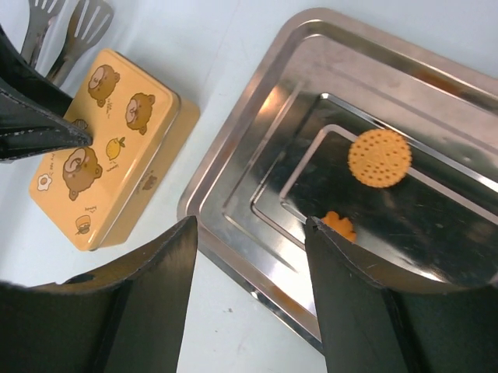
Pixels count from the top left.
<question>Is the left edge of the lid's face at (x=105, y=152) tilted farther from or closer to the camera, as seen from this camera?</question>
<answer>farther from the camera</answer>
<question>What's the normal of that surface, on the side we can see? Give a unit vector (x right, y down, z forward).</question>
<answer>x=-0.35, y=-0.04, z=-0.94</answer>
